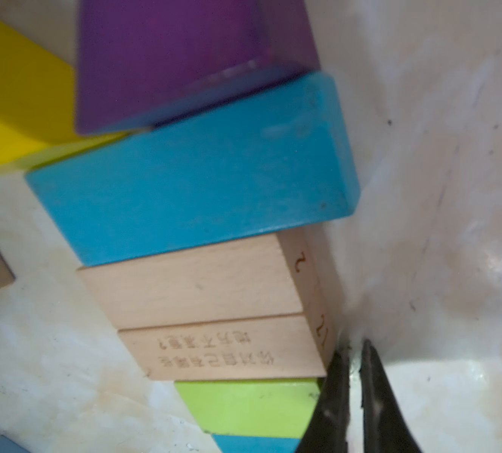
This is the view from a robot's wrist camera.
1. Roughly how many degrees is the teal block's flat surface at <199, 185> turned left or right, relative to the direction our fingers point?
9° left
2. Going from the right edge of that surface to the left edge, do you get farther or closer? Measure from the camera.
farther
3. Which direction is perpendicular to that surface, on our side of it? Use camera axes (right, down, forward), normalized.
(-0.49, 0.40, -0.77)
